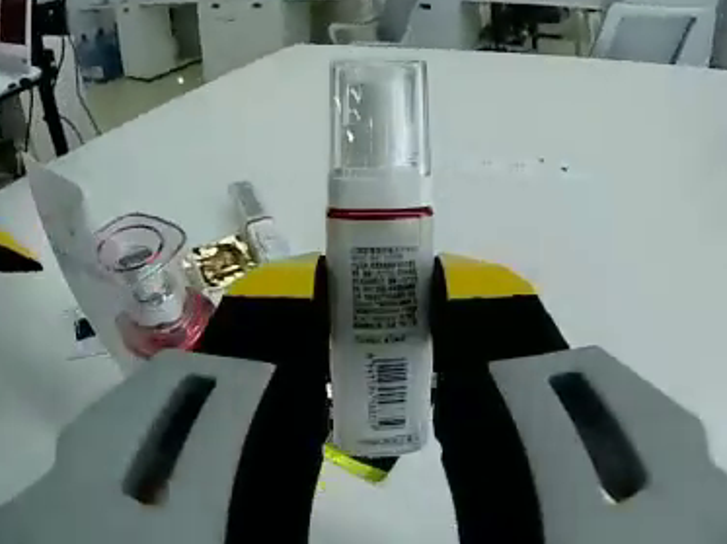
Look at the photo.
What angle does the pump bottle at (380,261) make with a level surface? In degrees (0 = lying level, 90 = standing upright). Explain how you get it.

Ends: upper (381,59); lower (380,457)
Axis, lower to upper (right, down, forward): (0.00, -0.97, -0.26)
Up: (-0.05, -0.72, -0.70)
Result: 61 degrees.

